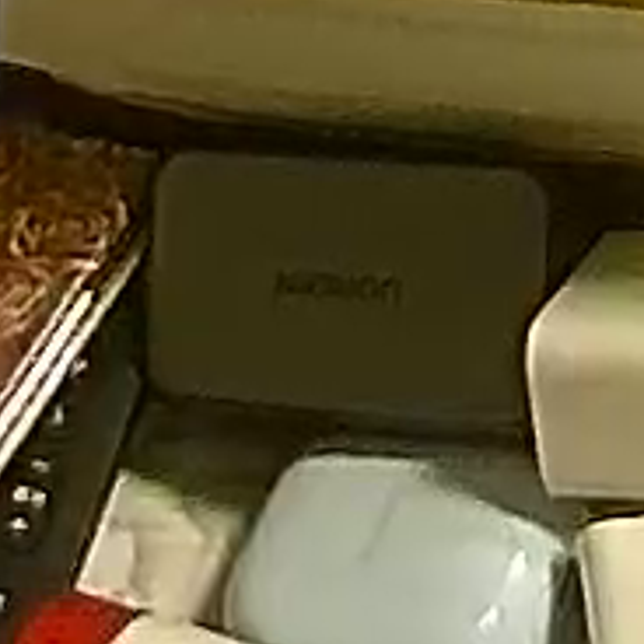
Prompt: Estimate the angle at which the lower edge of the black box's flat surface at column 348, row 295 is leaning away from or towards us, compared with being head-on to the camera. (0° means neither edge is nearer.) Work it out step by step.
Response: Normal (right, down, forward): x=-0.40, y=-0.13, z=-0.91
Result: 9 deg towards

